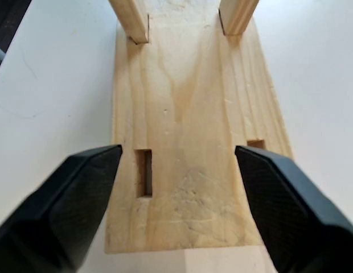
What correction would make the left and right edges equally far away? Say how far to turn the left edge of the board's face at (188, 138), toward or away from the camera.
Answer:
turn it away from the camera by 4°
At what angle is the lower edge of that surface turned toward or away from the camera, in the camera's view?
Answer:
toward by 18°
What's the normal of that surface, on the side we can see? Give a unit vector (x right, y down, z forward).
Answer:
[0.00, -0.33, -0.95]
